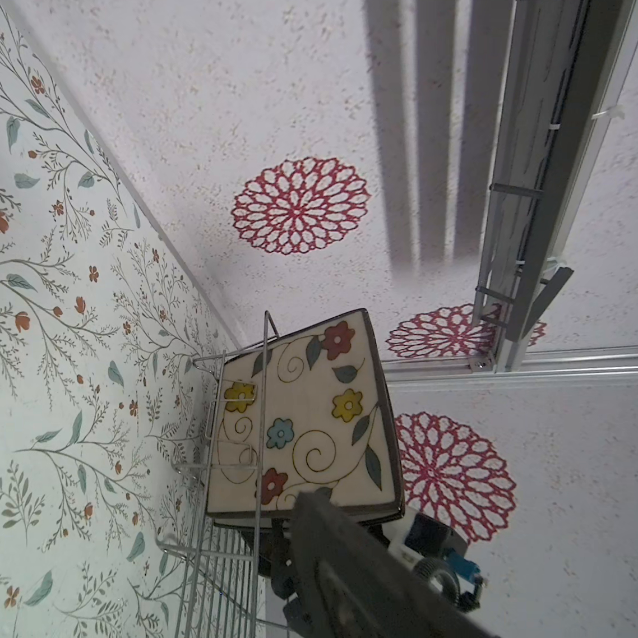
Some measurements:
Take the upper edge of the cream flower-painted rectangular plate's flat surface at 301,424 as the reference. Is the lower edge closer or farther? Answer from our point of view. Closer
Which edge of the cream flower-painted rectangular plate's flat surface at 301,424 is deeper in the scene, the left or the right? The left edge
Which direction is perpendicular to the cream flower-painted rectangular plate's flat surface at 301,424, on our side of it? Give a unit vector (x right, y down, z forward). [-0.48, -0.56, -0.68]
